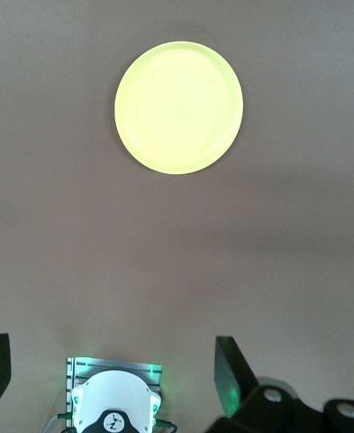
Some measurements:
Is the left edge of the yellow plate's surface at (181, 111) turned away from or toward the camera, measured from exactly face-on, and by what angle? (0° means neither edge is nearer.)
toward the camera by 5 deg
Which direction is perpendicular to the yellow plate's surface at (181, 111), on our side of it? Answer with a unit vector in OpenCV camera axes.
(0.07, 0.37, -0.93)
